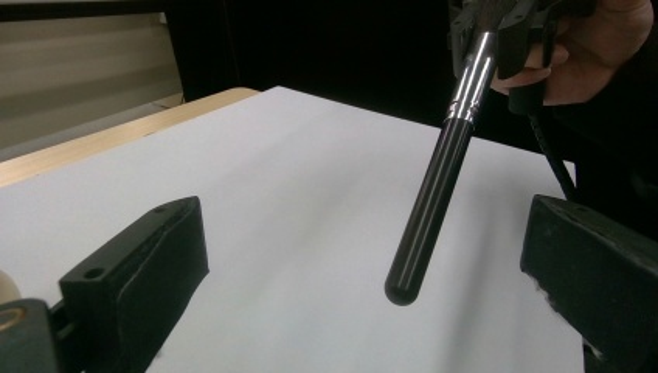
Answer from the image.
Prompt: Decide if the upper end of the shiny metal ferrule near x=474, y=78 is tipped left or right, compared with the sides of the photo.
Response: Right.

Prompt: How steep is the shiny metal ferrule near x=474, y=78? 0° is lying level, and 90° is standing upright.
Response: 41°.

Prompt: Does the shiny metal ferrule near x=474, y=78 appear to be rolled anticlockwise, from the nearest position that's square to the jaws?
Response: No.

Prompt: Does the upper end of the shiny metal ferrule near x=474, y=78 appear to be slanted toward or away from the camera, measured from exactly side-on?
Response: Away.

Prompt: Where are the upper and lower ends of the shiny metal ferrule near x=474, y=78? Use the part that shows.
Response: x=491, y=32 and x=459, y=120

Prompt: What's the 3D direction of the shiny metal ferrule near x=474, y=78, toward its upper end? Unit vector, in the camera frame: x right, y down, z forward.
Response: (0.39, -0.90, 0.20)

